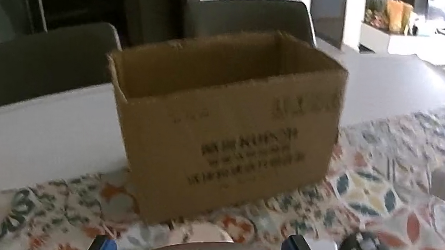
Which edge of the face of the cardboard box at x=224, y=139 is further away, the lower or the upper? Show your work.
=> Normal (right, down, forward): [0.34, 0.50, -0.80]
Result: the lower edge
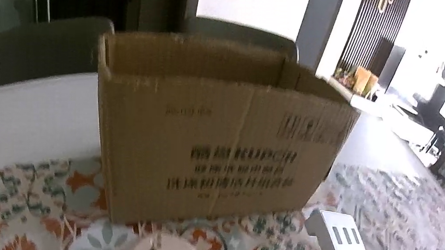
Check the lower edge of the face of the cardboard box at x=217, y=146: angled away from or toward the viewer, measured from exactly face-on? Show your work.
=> Normal (right, down, forward): [0.31, 0.55, -0.78]
Result: away from the viewer
